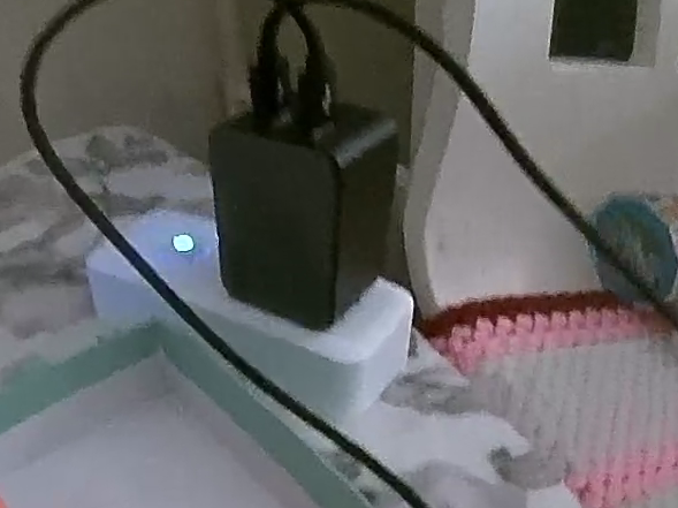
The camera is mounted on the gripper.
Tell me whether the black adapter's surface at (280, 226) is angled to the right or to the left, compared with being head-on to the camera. Left
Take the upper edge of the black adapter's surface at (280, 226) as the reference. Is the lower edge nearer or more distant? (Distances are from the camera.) More distant
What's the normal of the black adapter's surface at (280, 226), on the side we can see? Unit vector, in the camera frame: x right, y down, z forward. [-0.47, 0.47, -0.75]
